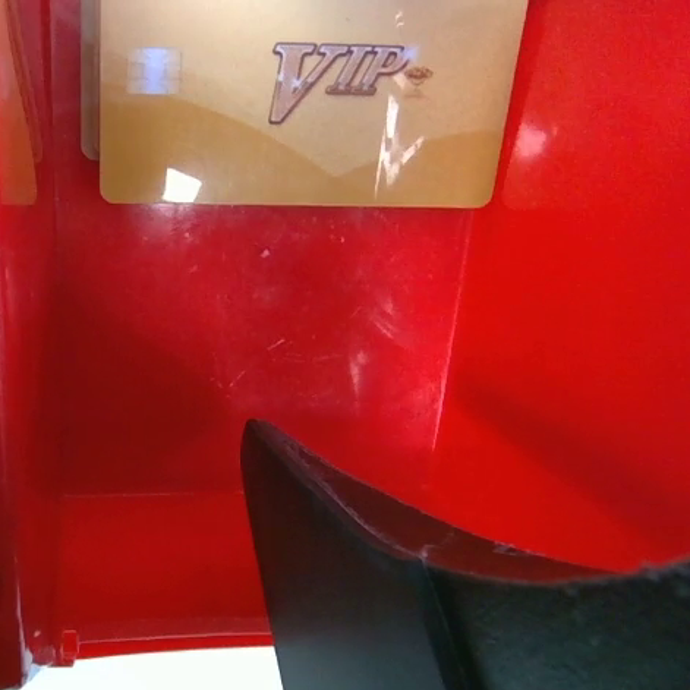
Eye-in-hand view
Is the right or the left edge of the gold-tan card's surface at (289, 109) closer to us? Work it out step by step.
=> Normal (right, down, forward): (0.39, 0.31, -0.87)
Result: The left edge.
